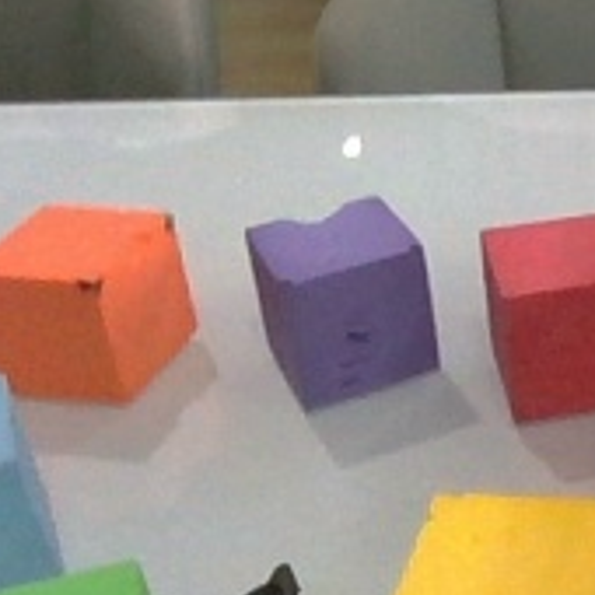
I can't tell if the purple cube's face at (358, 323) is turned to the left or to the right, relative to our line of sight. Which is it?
Right.

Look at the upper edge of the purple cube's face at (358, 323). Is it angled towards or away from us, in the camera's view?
Towards.

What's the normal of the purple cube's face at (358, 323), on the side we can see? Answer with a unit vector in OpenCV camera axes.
x=0.25, y=0.46, z=-0.85

